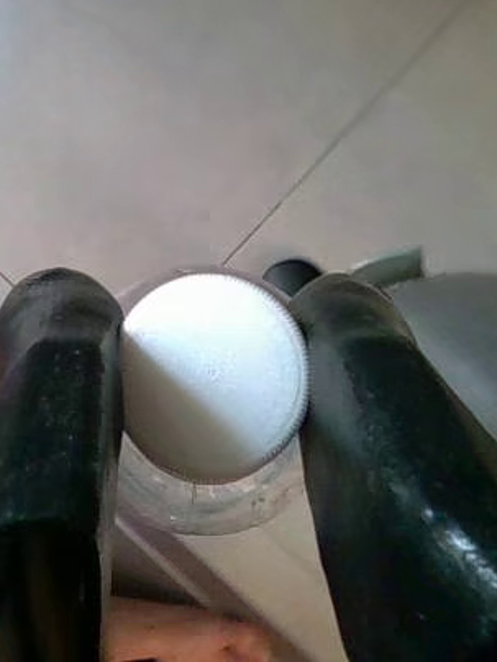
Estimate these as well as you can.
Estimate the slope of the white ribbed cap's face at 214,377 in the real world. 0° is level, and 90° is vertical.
14 degrees
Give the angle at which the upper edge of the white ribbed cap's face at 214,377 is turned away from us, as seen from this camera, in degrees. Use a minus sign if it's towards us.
3
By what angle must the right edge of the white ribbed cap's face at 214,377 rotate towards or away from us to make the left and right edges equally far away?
Turn it away from us by 5 degrees
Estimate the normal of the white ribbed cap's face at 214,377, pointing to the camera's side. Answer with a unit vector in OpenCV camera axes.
x=-0.03, y=-0.12, z=-0.99
